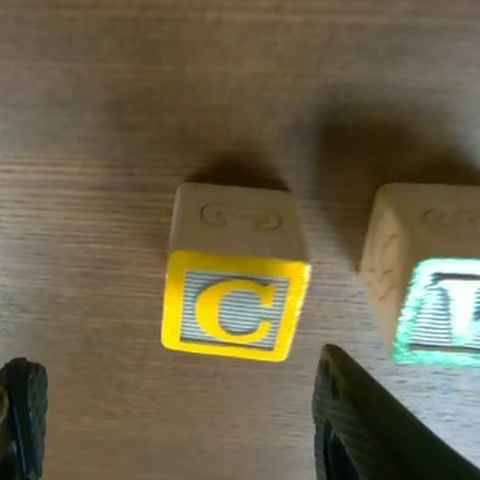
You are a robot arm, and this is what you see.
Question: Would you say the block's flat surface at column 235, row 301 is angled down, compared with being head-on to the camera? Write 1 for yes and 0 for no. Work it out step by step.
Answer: Normal (right, down, forward): [-0.03, 0.56, -0.83]
Result: 1

